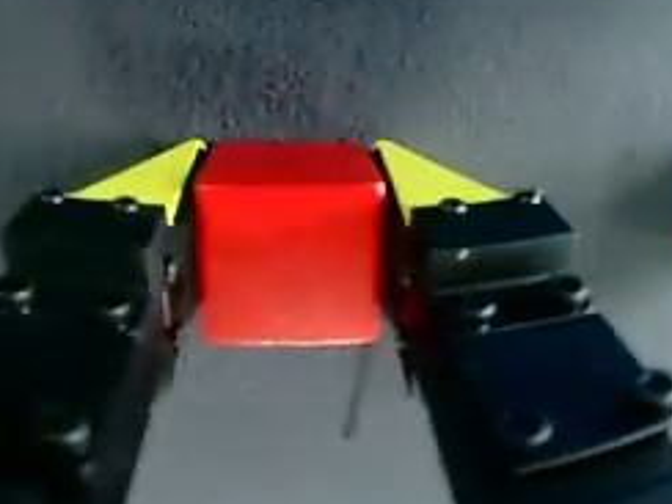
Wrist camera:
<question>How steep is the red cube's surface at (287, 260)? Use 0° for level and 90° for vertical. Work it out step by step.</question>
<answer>Normal (right, down, forward): (0.05, 0.42, -0.91)
Up: (0.10, 0.41, -0.91)
Result: 3 deg</answer>
